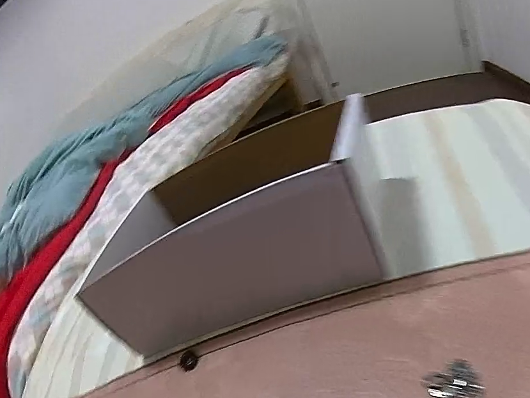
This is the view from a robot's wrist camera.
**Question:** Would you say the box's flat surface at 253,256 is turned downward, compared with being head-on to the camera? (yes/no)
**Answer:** Yes.

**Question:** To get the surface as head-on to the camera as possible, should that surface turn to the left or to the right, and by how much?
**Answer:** Turn it right by 13 deg.

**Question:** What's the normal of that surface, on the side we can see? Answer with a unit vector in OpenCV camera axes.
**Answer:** x=-0.19, y=0.48, z=-0.86

